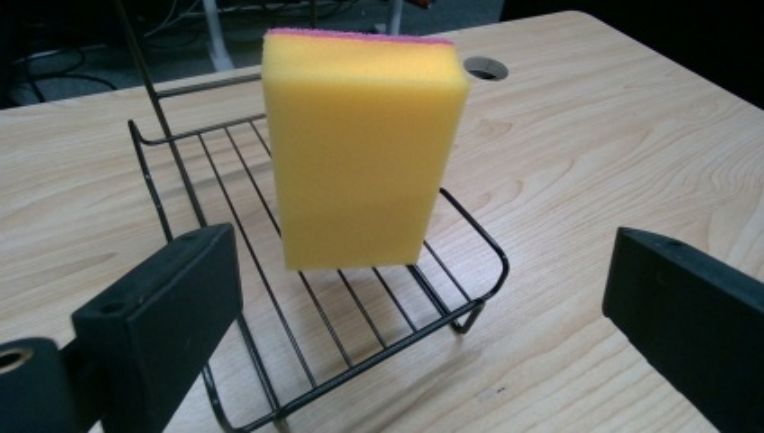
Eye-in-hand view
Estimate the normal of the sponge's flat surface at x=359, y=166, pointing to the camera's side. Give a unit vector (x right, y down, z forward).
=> x=0.11, y=0.73, z=-0.67
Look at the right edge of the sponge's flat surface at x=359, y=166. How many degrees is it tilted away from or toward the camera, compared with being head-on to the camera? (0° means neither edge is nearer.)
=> 5 degrees away
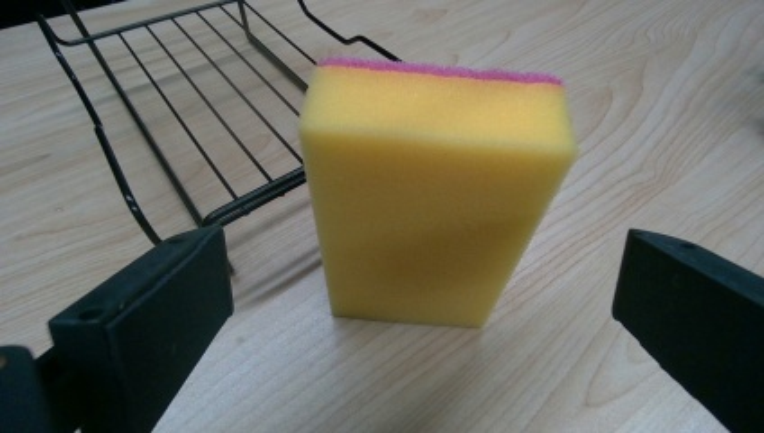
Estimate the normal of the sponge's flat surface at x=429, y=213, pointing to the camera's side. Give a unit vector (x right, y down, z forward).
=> x=-0.07, y=0.78, z=-0.62
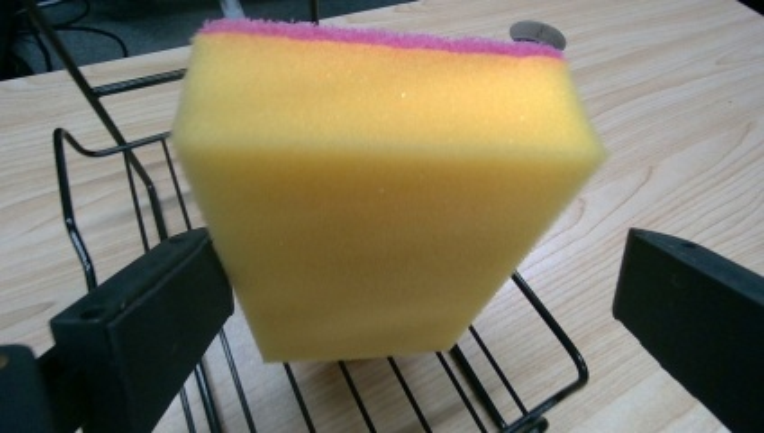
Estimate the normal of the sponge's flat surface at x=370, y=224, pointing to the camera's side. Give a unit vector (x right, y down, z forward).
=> x=0.04, y=0.81, z=-0.59
